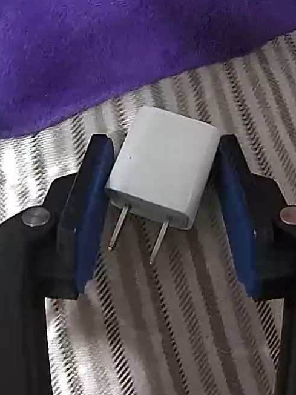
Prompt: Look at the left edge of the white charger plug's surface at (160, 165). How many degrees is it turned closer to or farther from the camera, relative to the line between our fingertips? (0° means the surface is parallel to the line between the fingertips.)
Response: 0 degrees

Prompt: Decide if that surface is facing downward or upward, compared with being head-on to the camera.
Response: up

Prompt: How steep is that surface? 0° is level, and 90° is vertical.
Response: 0 degrees

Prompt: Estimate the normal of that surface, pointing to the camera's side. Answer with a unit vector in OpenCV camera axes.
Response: x=-0.01, y=-0.22, z=-0.98

